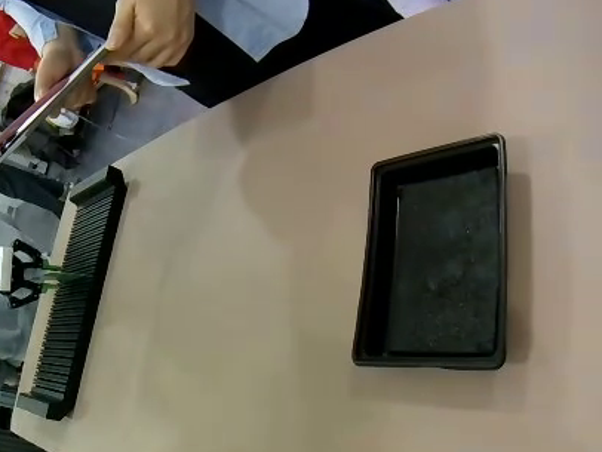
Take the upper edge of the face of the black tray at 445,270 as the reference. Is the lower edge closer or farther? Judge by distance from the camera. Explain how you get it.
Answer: Normal (right, down, forward): x=-0.67, y=-0.37, z=-0.64
Result: Closer
